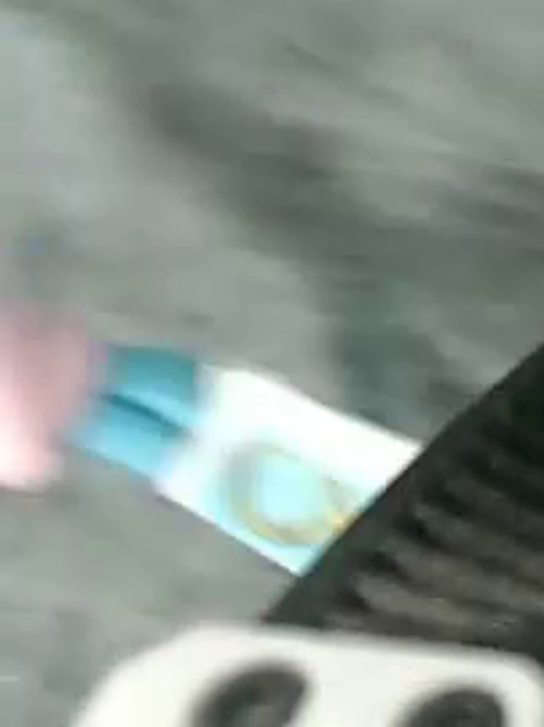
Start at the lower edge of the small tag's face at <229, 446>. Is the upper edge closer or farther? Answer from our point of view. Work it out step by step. Normal (right, down, forward): [-0.39, 0.50, -0.77]
Result: Closer.
